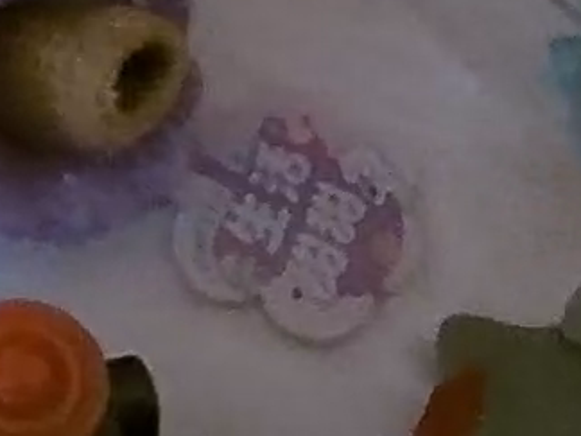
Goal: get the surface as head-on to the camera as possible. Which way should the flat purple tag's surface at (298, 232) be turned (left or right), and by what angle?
turn it 19 deg left
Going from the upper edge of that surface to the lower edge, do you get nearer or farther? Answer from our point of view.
nearer
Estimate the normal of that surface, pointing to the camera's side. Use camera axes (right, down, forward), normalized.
x=0.28, y=-0.46, z=-0.84
